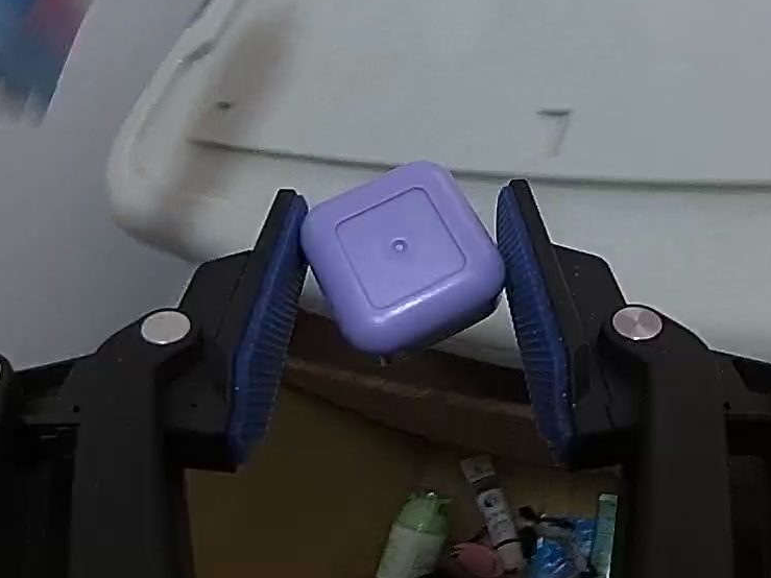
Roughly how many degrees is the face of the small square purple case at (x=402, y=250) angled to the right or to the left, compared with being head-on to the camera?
7 degrees left
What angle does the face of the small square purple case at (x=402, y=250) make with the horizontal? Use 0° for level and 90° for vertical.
24 degrees
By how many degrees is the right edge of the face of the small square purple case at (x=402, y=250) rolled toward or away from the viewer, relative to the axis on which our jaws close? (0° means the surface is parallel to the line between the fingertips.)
6 degrees toward
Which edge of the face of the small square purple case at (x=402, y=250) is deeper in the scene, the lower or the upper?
upper
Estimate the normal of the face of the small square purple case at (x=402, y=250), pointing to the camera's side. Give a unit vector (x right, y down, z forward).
x=-0.13, y=-0.26, z=-0.96
